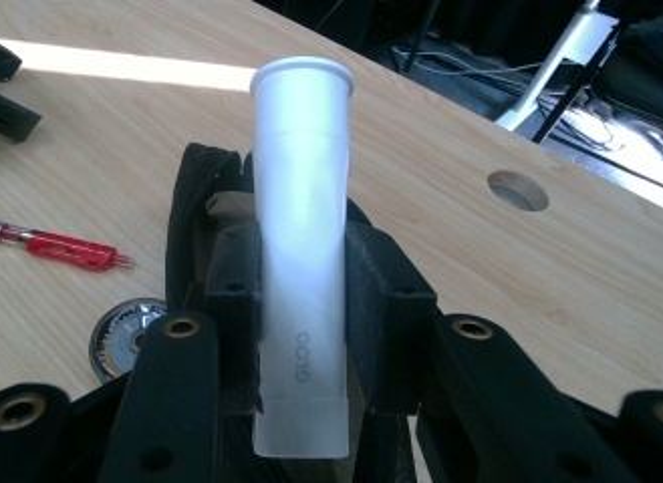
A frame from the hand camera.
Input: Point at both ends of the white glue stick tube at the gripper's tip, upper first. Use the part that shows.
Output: (302, 56) and (302, 459)
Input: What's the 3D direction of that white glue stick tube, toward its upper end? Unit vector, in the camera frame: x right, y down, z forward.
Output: (-0.01, -0.99, 0.17)
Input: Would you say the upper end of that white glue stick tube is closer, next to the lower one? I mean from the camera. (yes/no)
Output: no
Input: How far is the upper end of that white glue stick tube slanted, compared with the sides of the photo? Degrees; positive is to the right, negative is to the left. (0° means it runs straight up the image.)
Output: 0
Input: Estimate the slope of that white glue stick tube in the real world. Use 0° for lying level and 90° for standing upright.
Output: 31 deg
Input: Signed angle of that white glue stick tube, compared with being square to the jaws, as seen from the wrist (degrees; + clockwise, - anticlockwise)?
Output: 1
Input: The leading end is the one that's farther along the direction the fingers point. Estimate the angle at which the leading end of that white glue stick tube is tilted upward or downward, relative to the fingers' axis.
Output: 62 deg up
